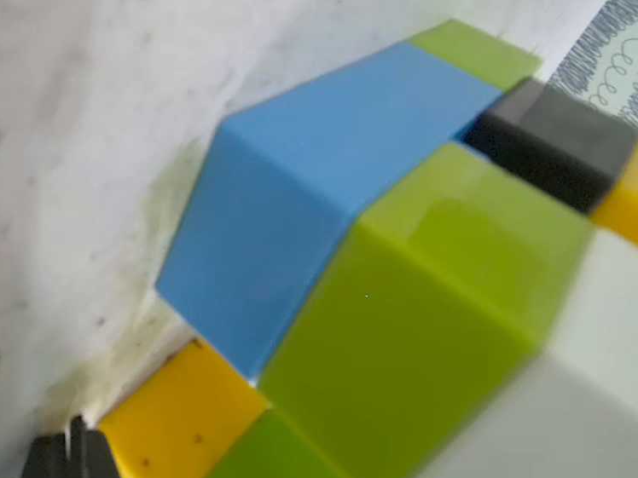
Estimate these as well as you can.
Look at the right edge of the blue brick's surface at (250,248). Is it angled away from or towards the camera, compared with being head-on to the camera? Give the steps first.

Normal (right, down, forward): (-0.43, 0.34, -0.84)
Result: towards

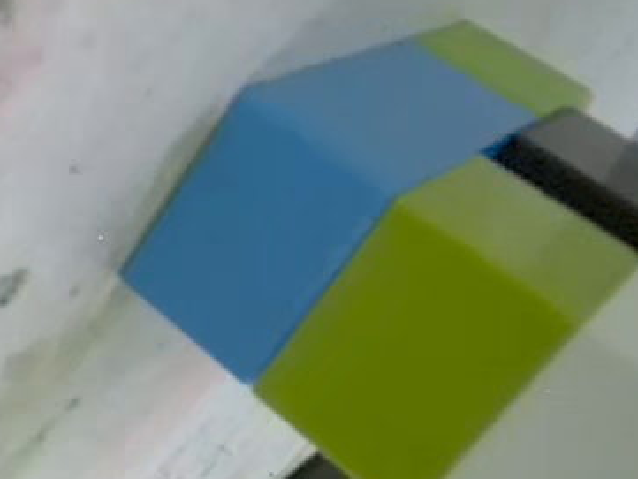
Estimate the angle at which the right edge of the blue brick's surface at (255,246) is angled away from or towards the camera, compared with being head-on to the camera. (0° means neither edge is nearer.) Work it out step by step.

Normal (right, down, forward): (-0.41, 0.21, -0.89)
Result: towards by 27 degrees

